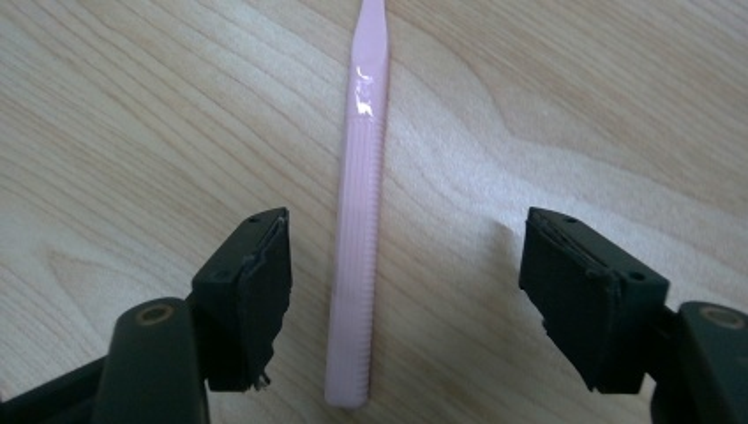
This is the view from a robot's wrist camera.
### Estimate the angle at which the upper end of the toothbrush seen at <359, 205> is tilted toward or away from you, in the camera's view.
Away by 4°

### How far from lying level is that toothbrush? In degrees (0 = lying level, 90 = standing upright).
3°

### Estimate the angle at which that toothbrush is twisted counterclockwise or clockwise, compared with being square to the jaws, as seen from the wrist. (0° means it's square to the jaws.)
CW by 5°

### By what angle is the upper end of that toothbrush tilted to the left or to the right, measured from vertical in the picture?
Right by 5°

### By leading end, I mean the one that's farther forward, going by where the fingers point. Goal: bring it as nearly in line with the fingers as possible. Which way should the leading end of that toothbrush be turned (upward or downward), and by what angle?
Turn it down by 70°

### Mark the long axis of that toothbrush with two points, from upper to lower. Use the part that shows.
<376, 0> and <343, 407>

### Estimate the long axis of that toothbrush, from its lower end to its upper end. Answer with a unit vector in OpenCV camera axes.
(0.08, -1.00, 0.04)

